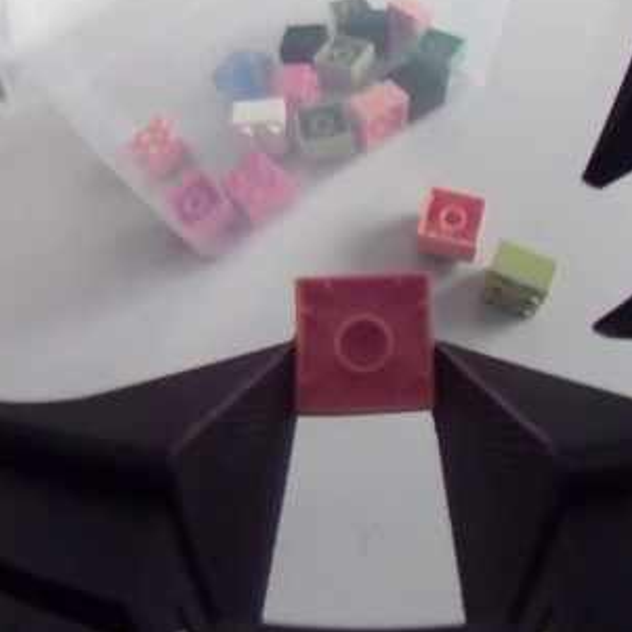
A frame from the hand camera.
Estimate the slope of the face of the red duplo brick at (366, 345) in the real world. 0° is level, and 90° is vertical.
18 degrees
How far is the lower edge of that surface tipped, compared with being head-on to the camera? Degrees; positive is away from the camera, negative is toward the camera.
0
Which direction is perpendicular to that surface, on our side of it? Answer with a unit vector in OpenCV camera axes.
(-0.08, -0.05, -1.00)
